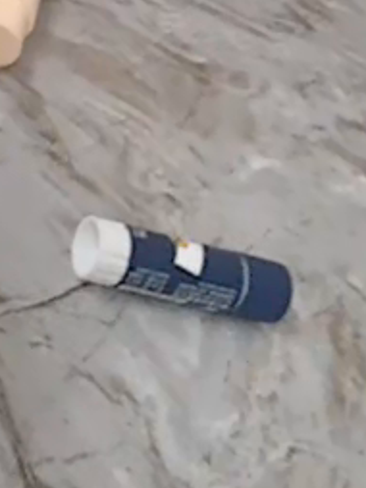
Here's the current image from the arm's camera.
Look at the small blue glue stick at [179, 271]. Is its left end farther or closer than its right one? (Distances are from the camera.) closer
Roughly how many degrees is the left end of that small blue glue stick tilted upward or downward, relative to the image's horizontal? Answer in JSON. {"direction": "up", "degrees": 14}
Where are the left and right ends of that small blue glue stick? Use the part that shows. [71, 243] and [290, 299]
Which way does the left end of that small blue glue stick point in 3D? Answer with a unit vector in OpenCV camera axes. x=-0.85, y=-0.20, z=-0.49
